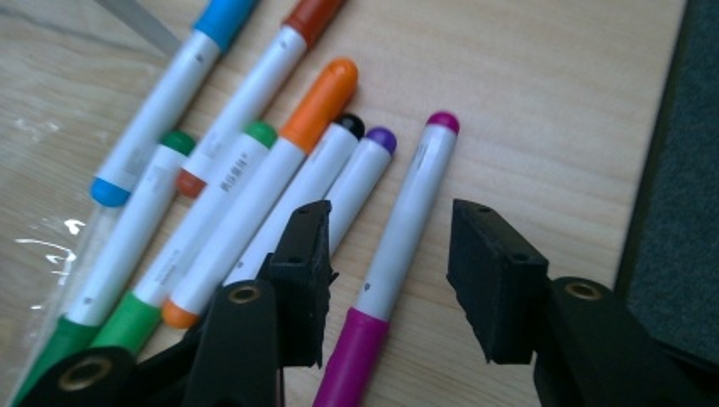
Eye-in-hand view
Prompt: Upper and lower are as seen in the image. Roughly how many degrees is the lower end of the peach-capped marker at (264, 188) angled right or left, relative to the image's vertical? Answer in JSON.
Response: {"direction": "left", "degrees": 34}

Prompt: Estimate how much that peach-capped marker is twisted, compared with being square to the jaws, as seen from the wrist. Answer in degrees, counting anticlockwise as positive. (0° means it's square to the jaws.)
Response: -34

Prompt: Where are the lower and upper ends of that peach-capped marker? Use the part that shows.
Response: (172, 326) and (350, 60)

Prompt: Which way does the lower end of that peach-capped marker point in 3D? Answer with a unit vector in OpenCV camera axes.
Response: [-0.52, 0.84, -0.15]

